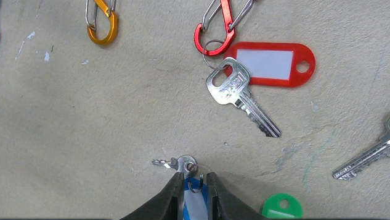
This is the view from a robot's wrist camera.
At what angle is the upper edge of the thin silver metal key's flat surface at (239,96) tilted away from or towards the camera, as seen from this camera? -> Towards the camera by 5 degrees
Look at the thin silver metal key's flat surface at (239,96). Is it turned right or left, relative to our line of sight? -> Left
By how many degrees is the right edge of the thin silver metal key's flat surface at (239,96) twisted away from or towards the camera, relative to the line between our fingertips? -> Towards the camera by 23 degrees
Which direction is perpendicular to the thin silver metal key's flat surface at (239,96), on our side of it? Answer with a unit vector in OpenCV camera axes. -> [-0.39, 0.14, -0.91]
